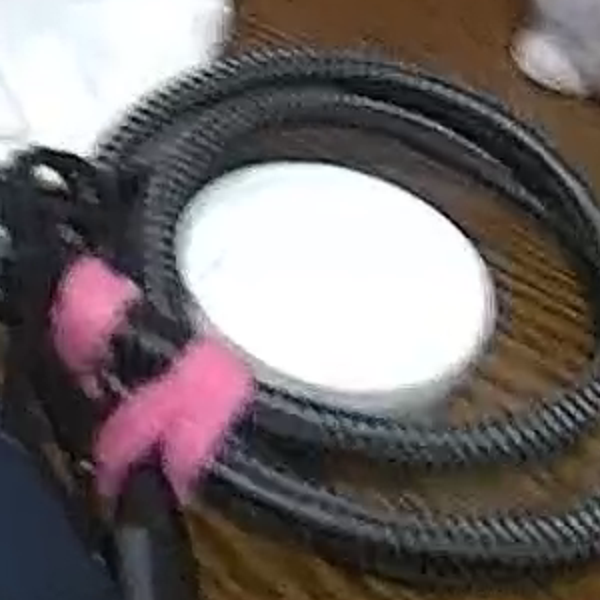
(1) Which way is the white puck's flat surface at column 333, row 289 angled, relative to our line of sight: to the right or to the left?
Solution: right
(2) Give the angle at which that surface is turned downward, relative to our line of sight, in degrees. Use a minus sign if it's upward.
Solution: -45
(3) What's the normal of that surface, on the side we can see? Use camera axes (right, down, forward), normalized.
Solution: x=0.22, y=-0.68, z=-0.70
